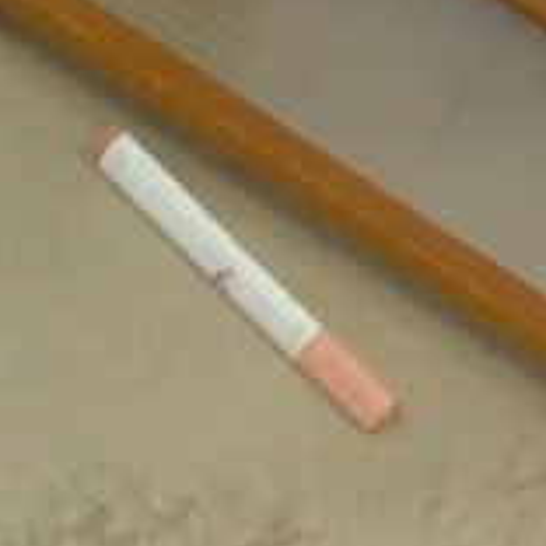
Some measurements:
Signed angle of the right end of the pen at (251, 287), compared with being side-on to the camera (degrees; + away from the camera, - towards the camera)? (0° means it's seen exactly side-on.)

-27

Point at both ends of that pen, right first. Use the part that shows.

(388, 423) and (105, 142)

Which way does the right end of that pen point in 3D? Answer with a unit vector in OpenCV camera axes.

(0.62, 0.64, -0.45)

